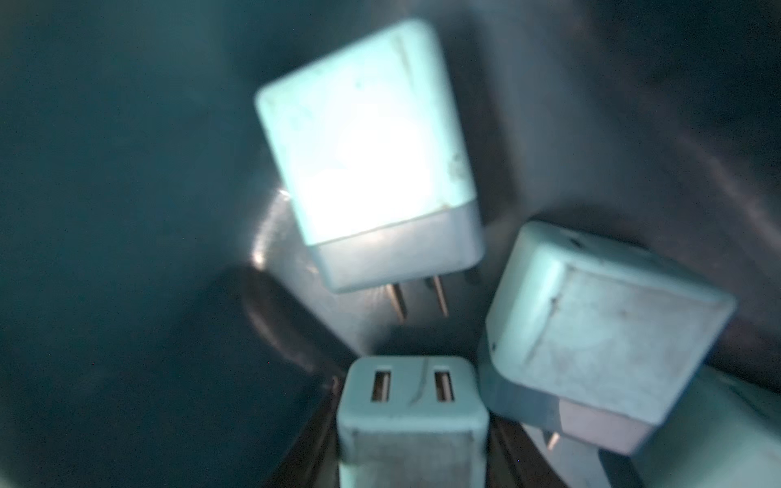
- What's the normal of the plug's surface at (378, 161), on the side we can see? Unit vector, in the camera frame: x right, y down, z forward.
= [-0.18, 0.32, -0.93]
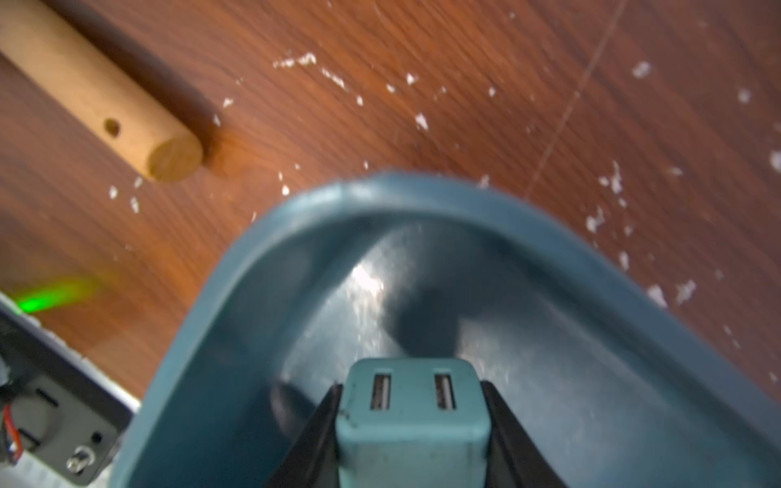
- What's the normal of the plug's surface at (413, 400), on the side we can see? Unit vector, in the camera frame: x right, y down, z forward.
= [0.00, -0.90, -0.43]
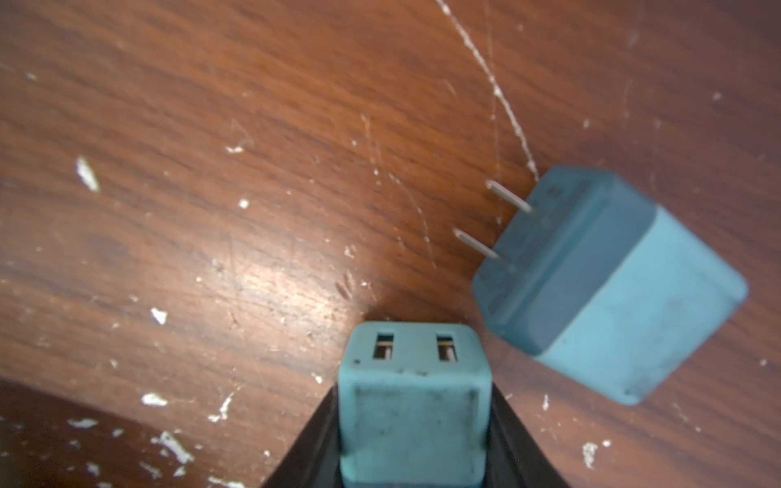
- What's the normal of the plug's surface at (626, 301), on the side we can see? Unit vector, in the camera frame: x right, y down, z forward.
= [-0.04, 0.31, -0.95]
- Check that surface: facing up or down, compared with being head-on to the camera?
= Down.
